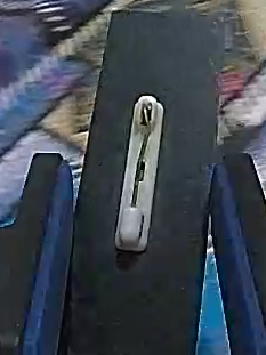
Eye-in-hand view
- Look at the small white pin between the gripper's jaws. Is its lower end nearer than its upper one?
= Yes
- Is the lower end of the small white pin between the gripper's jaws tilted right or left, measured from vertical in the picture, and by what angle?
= Left by 8°
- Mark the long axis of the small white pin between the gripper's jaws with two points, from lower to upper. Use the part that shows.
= <129, 252> and <151, 96>
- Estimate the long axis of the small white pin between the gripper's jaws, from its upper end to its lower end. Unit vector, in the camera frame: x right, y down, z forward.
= (-0.13, 0.92, -0.37)
